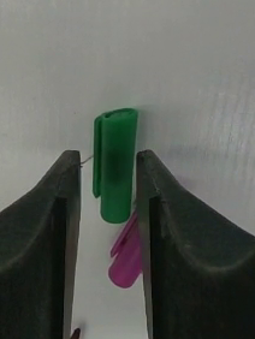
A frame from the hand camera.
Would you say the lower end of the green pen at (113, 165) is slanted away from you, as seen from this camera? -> Yes
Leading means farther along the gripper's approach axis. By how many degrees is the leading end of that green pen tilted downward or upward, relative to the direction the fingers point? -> 60 degrees up
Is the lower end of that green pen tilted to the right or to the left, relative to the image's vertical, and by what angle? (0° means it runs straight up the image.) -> 0 degrees
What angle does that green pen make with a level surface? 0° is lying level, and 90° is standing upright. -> 0 degrees
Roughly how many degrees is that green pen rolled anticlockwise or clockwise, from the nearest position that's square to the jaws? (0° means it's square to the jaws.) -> 0 degrees
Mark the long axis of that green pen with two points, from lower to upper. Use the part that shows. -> (113, 223) and (113, 108)
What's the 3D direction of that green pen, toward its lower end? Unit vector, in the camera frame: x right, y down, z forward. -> [-0.01, 0.88, 0.47]
